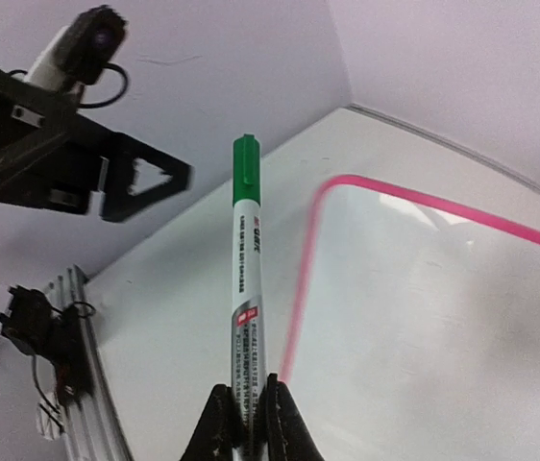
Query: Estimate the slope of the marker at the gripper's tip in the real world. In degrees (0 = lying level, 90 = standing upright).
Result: 9 deg
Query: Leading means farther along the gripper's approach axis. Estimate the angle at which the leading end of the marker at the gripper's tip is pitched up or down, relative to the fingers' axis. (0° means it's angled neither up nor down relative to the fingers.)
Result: 28 deg up
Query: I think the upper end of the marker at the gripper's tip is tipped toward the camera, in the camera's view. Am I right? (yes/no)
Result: no
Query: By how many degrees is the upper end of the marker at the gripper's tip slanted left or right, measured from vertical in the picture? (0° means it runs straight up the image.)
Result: 1 deg left
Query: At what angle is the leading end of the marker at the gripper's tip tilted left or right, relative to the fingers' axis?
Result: 0 deg
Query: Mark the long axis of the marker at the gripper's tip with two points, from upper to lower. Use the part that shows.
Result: x=246, y=134 and x=250, y=460
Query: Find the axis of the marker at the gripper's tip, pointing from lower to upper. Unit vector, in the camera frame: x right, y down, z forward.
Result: (-0.05, -0.82, 0.58)
